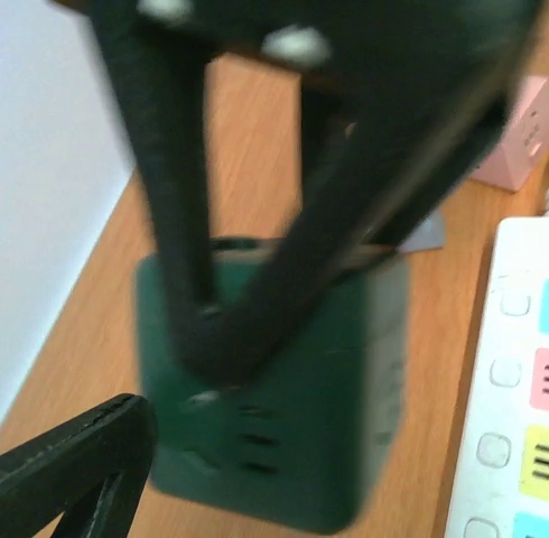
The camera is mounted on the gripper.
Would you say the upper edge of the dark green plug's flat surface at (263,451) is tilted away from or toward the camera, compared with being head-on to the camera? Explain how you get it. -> Normal (right, down, forward): (-0.46, 0.24, -0.85)
Result: Toward
